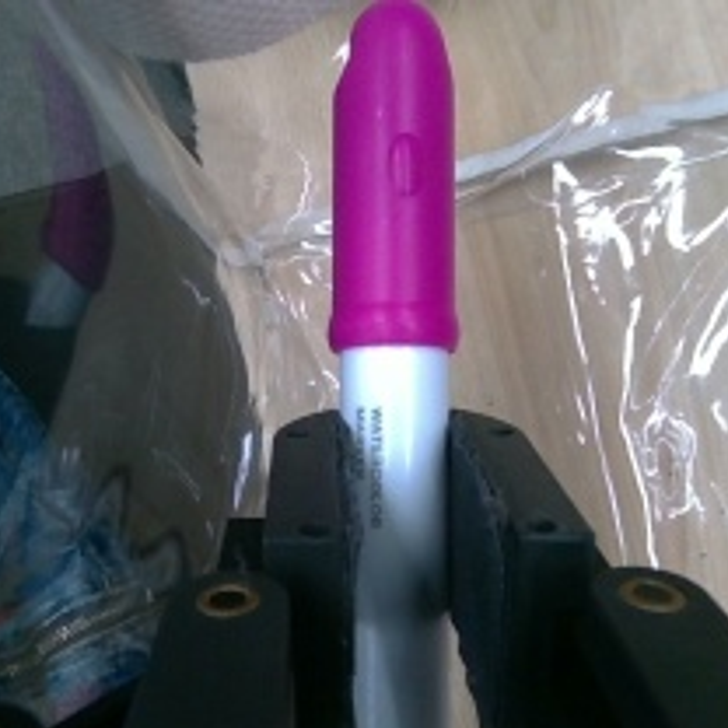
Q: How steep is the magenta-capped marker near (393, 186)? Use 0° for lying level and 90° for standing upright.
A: 0 degrees
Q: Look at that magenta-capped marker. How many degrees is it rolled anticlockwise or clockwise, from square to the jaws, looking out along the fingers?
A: 0 degrees
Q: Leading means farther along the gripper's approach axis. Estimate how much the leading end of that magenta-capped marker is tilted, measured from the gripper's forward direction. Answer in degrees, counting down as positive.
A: -69
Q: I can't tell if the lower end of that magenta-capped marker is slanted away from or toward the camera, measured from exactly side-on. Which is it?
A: toward the camera
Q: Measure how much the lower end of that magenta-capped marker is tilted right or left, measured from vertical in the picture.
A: 0 degrees
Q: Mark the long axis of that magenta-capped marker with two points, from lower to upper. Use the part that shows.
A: (394, 351) and (393, 1)
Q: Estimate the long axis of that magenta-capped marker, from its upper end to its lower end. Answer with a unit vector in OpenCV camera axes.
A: x=0.00, y=0.99, z=-0.13
